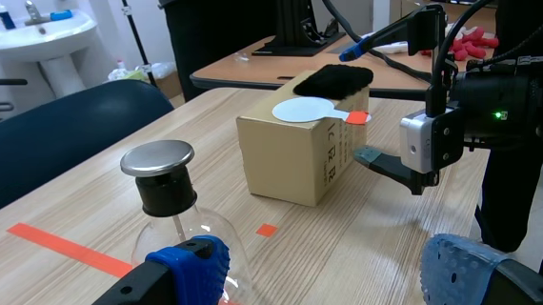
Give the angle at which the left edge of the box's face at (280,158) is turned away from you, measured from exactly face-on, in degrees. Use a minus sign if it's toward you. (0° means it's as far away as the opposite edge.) 33
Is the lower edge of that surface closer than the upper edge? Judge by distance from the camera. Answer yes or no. no
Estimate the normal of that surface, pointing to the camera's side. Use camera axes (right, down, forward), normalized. (-0.50, 0.42, -0.75)
